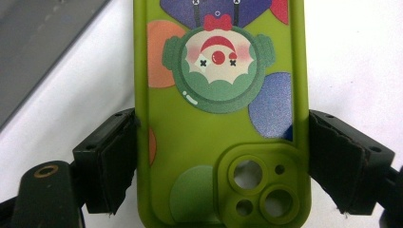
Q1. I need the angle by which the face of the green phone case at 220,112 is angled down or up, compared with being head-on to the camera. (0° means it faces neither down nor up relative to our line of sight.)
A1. up by 2°

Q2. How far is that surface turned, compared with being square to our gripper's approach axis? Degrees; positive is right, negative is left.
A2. -1

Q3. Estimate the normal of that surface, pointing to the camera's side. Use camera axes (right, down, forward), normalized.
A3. (-0.02, -0.02, -1.00)

